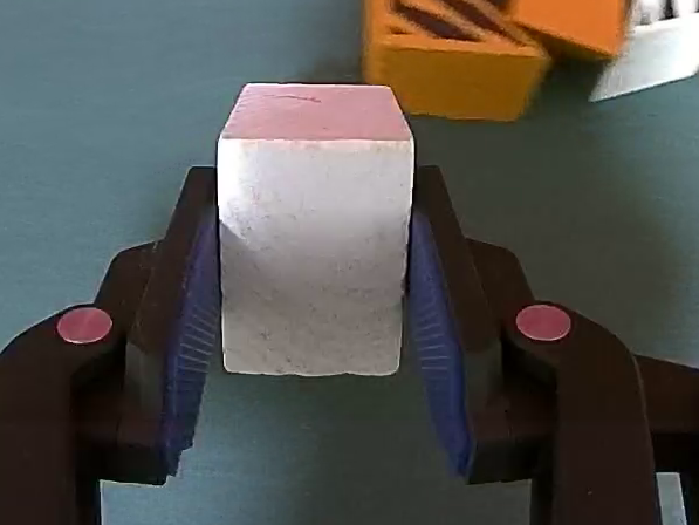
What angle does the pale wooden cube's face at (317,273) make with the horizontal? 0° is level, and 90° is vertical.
50 deg
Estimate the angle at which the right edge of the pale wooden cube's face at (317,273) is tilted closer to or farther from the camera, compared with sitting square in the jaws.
2 deg closer to the camera
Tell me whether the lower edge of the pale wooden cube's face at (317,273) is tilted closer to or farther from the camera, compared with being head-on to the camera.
farther from the camera
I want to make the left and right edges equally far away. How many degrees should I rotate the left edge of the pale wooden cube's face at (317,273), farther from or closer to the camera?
turn it 2 deg closer to the camera
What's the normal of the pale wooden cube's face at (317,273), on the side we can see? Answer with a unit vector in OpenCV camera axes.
[0.01, 0.48, -0.88]
